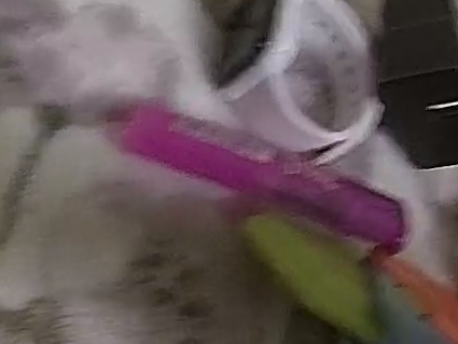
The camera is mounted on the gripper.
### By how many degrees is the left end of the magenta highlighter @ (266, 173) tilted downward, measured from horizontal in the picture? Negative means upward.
-22

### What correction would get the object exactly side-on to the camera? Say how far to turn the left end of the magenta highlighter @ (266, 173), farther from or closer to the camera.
turn it farther from the camera by 6°

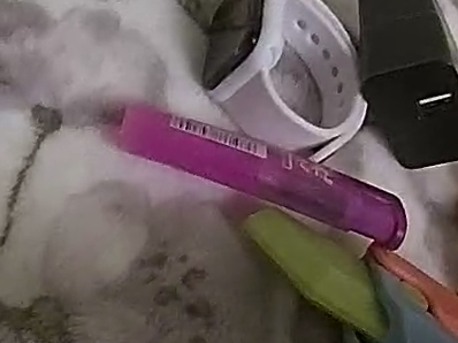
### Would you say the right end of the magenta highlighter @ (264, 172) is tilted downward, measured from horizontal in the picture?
yep

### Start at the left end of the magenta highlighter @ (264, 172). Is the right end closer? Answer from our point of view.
nope

